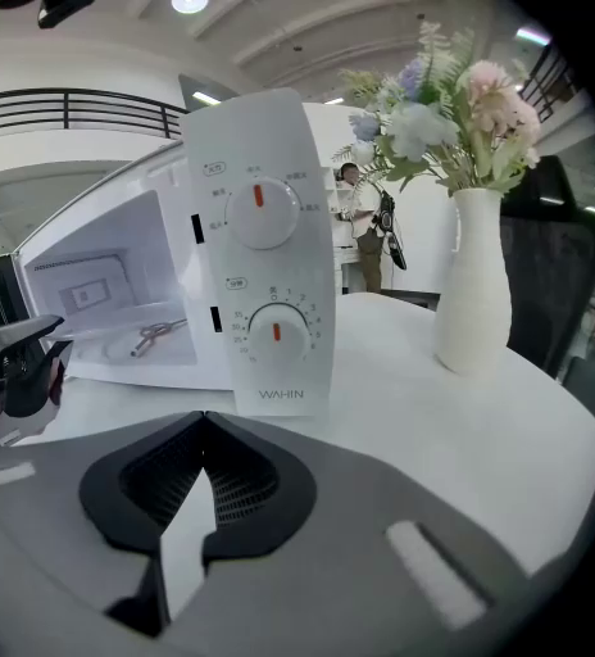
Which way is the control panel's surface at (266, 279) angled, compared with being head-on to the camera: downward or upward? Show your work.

Normal (right, down, forward): (0.12, 0.40, -0.91)
Result: Down.

